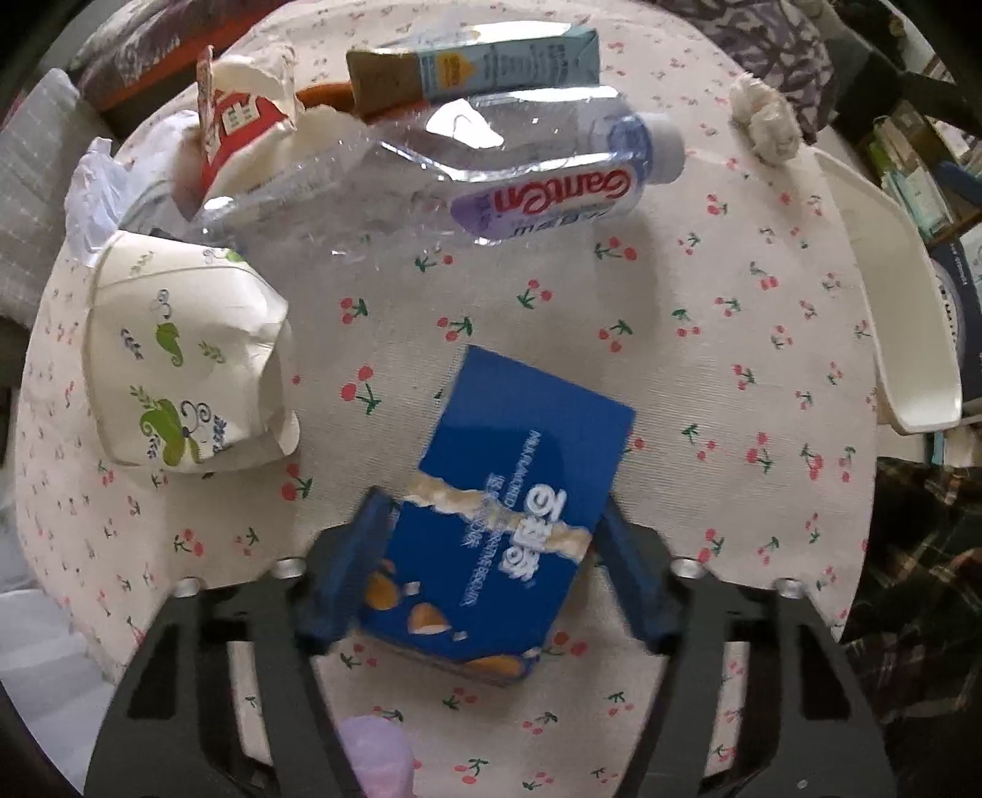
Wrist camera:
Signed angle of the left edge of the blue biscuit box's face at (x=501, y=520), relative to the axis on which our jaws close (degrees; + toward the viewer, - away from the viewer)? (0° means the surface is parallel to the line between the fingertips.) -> 1
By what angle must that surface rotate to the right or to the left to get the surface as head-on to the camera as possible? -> Turn it 3° left.
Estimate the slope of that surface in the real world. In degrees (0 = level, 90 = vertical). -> 2°.
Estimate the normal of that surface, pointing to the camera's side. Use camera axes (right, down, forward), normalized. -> (0.03, -0.22, -0.98)
